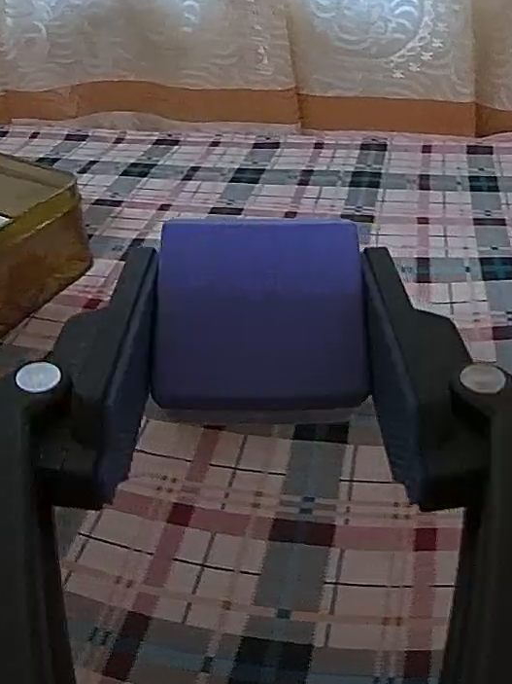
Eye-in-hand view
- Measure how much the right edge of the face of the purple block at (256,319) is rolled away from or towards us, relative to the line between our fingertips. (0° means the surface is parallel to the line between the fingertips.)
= 2° away
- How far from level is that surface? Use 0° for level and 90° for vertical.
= 33°
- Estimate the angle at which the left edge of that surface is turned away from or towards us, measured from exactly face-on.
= 2° towards
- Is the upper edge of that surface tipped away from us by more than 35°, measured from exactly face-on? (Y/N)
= N
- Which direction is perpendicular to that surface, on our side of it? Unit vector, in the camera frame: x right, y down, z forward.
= x=0.04, y=-0.27, z=-0.96
